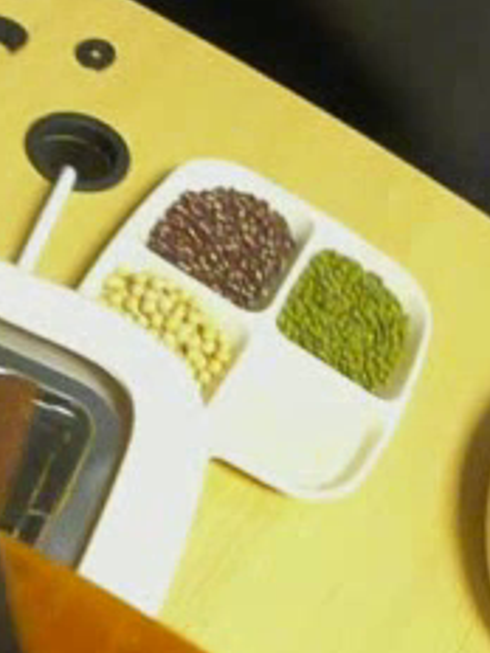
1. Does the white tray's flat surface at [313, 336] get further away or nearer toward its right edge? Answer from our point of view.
further away
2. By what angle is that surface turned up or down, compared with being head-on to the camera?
32 degrees up
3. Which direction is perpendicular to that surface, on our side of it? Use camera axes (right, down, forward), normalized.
[0.40, -0.48, -0.78]
